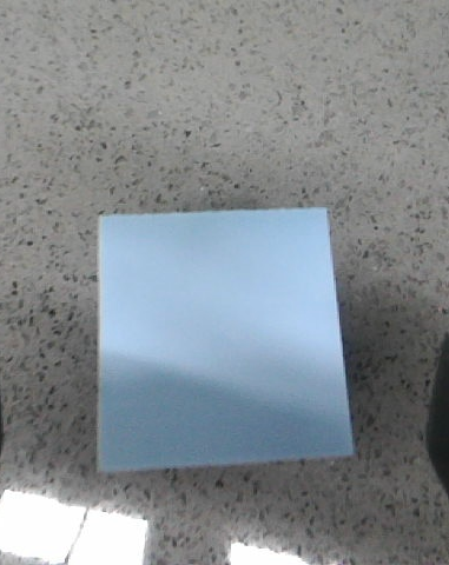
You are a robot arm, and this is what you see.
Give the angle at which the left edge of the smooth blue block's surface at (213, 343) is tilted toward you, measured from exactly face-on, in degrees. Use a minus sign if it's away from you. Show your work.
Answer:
Normal (right, down, forward): [0.05, -0.18, -0.98]
Result: 2
